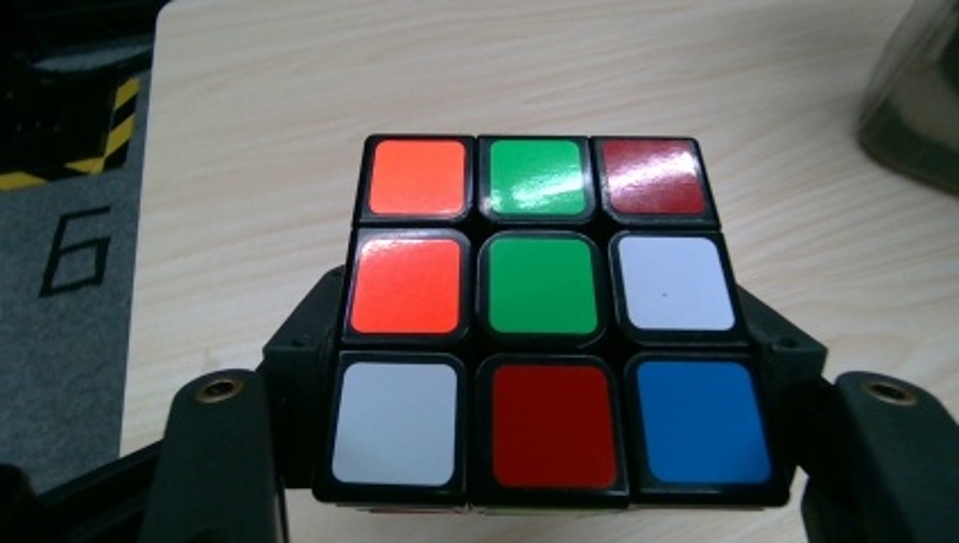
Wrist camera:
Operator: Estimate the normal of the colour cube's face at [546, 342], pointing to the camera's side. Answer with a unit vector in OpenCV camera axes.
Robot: [-0.02, -0.47, -0.88]
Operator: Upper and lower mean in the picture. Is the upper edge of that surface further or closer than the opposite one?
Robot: further
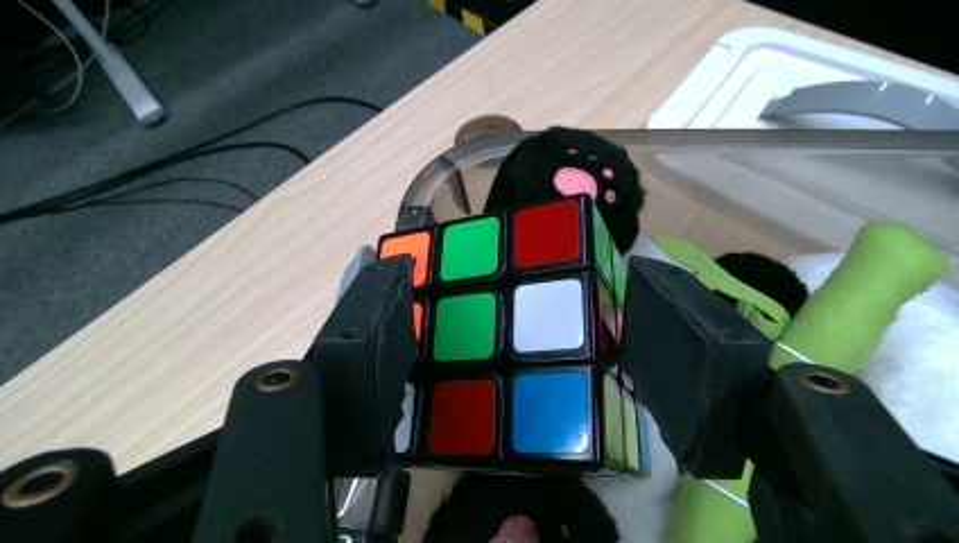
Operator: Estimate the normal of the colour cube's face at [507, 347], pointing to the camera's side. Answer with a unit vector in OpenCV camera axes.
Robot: [-0.41, -0.42, -0.81]
